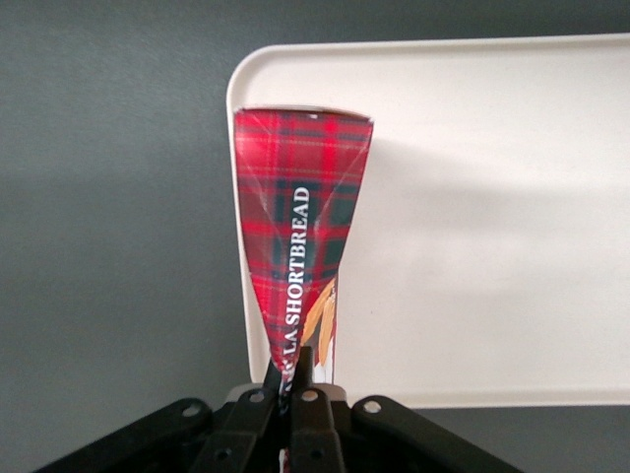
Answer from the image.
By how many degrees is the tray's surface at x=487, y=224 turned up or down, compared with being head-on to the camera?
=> Down by 14°.
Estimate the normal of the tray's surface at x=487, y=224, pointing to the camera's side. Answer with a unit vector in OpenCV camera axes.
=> x=-0.03, y=0.25, z=-0.97
